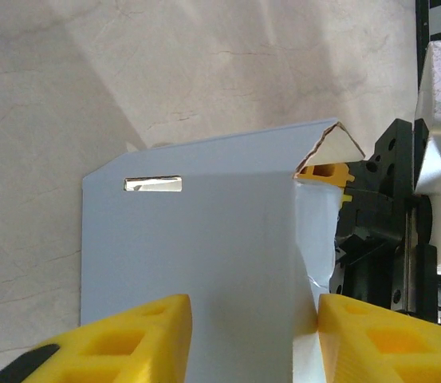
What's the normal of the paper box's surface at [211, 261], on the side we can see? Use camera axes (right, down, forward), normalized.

[-0.68, -0.10, -0.72]

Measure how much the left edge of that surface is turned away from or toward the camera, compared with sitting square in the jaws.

Away by 38°

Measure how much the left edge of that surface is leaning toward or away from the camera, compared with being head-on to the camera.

Away by 45°

